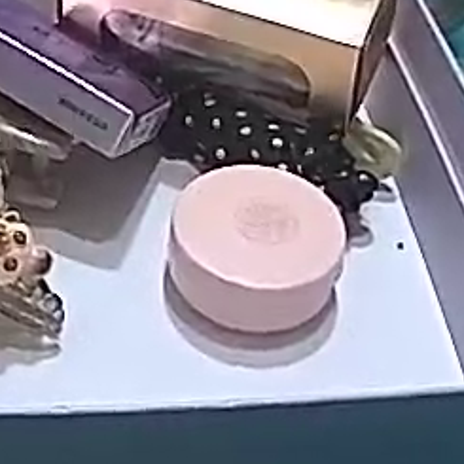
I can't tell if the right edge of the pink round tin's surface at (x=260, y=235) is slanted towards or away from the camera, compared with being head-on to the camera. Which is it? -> Away
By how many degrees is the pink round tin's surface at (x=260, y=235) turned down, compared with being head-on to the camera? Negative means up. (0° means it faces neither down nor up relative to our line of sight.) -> -43
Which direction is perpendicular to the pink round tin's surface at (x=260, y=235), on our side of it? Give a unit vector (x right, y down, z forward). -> [0.13, -0.68, -0.72]
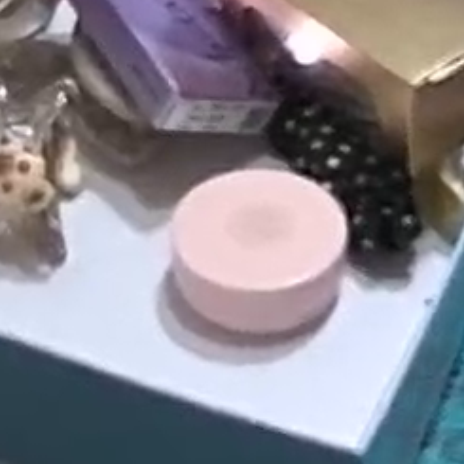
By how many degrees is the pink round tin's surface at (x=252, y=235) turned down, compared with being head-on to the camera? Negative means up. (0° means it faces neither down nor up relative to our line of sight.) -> -43
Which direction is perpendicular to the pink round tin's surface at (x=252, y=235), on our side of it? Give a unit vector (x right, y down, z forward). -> [-0.04, -0.68, -0.73]
